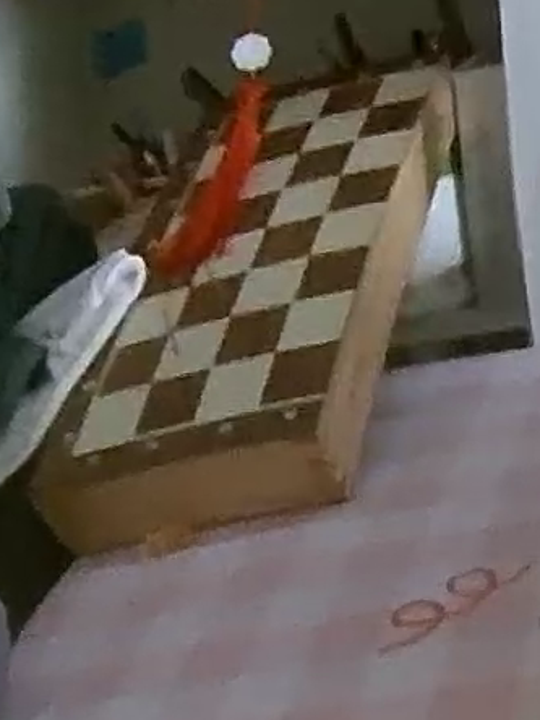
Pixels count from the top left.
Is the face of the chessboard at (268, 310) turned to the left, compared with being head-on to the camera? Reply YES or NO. YES
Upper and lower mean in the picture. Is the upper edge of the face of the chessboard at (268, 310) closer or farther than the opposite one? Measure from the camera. Farther
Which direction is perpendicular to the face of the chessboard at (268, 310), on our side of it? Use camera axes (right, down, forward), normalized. x=-0.37, y=-0.69, z=-0.62
